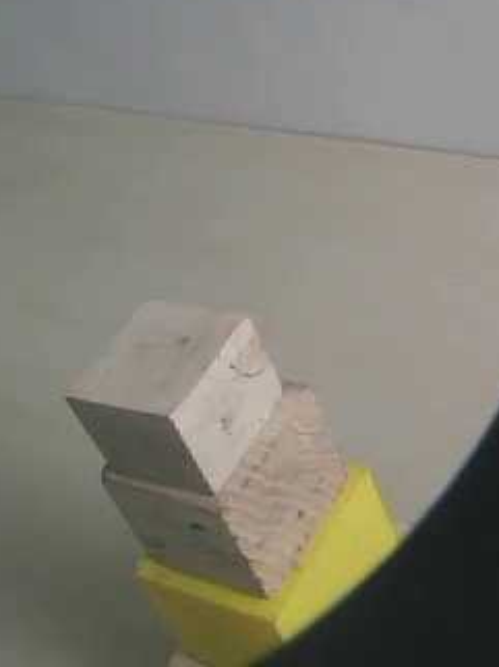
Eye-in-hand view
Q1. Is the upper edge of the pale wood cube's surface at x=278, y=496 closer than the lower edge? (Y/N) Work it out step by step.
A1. Normal (right, down, forward): (0.71, 0.23, -0.66)
Result: Y

